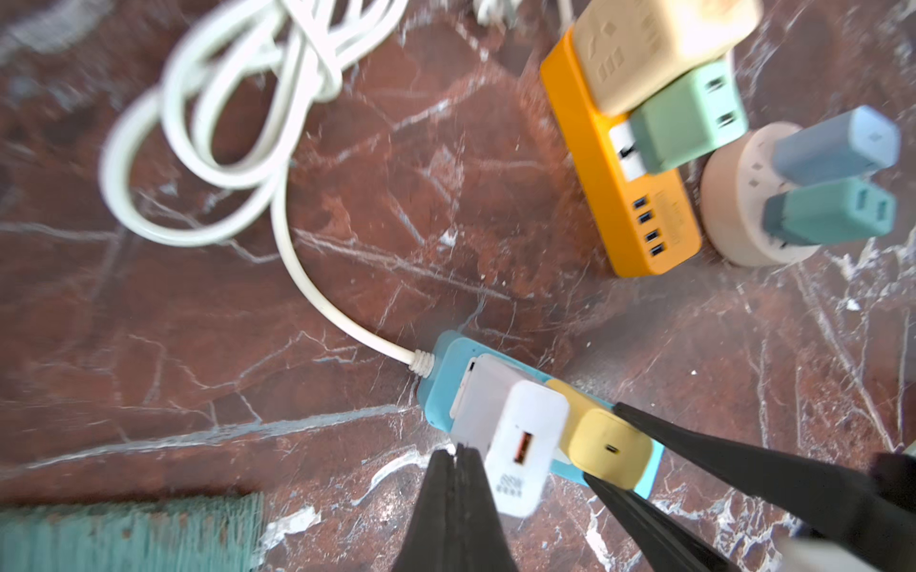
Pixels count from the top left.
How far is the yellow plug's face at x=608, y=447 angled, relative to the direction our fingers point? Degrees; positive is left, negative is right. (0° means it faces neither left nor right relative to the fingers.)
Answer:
-11
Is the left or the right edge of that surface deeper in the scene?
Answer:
Right
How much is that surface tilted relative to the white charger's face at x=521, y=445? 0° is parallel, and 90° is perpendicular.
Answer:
2°
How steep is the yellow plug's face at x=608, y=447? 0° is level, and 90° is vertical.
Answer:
7°
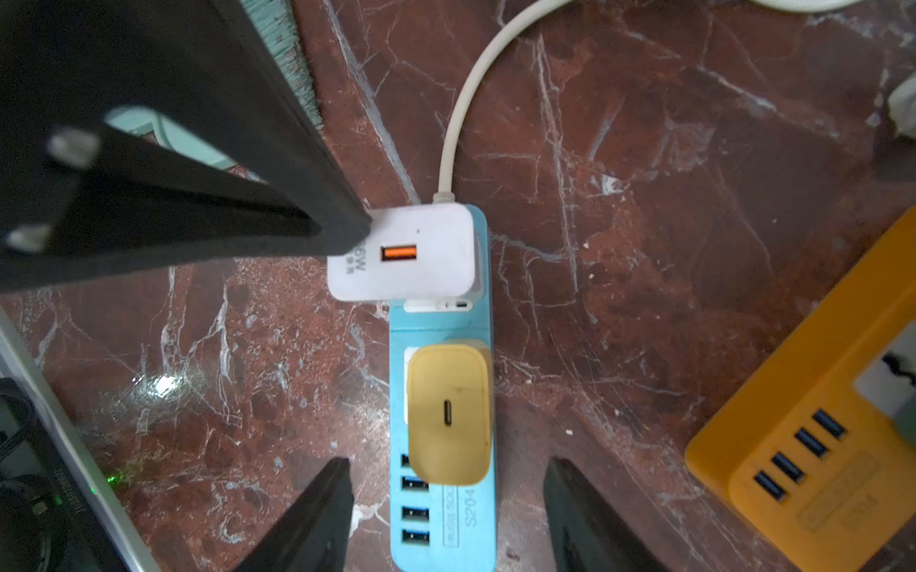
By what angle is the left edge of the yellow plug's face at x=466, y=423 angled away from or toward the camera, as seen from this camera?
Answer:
Away by 8°
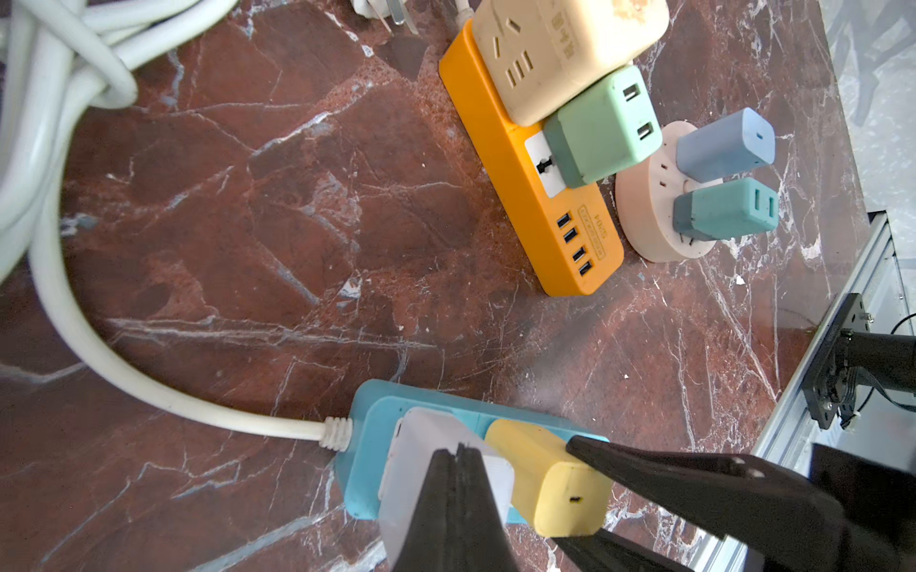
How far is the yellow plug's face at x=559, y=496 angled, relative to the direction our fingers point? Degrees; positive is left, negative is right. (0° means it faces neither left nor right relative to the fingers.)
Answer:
-26
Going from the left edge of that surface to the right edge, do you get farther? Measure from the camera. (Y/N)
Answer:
Y
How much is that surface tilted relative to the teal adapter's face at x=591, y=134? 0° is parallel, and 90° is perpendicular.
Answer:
85°
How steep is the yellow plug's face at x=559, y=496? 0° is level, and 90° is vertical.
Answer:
7°
